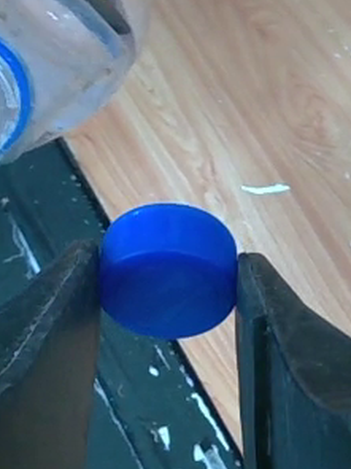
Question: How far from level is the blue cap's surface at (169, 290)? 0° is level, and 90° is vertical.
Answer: 49°.

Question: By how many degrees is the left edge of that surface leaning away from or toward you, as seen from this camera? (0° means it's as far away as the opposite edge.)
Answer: Away by 2°.

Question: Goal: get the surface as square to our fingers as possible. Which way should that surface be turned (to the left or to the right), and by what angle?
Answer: Turn it left by 1°.

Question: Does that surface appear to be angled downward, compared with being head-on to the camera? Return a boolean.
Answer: True

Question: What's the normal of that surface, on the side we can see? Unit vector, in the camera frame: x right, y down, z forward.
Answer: [-0.02, 0.64, -0.77]

